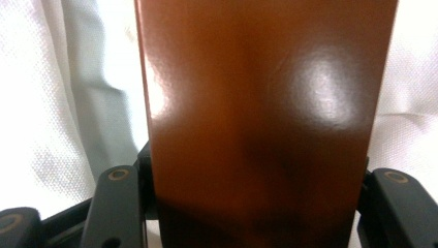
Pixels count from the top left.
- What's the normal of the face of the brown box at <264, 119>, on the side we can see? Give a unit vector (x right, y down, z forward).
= x=-0.04, y=0.31, z=-0.95
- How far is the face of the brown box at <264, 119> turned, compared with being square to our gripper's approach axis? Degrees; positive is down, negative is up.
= 0
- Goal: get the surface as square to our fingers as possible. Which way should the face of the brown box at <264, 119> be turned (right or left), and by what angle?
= Turn it 3° right
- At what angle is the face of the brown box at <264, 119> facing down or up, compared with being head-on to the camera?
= 17° down
